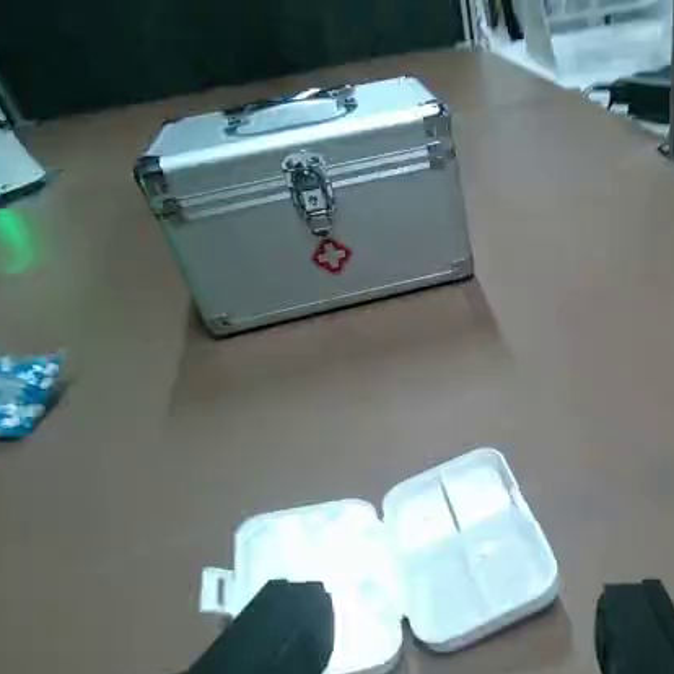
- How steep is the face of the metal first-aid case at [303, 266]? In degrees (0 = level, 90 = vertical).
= 90 degrees
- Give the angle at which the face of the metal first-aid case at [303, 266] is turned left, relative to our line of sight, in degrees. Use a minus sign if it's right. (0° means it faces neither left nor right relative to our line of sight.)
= -1
